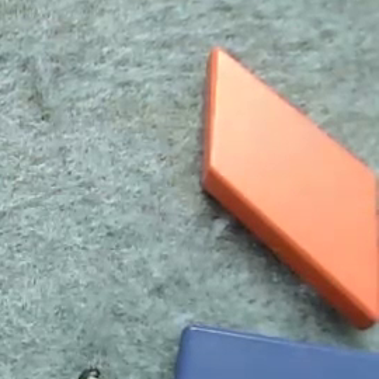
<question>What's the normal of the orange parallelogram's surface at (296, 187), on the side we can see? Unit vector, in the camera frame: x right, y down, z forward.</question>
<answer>[0.17, -0.43, -0.89]</answer>
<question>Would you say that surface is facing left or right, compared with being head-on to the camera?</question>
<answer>Right</answer>
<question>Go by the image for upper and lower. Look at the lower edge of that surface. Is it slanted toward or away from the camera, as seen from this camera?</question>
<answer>Toward</answer>
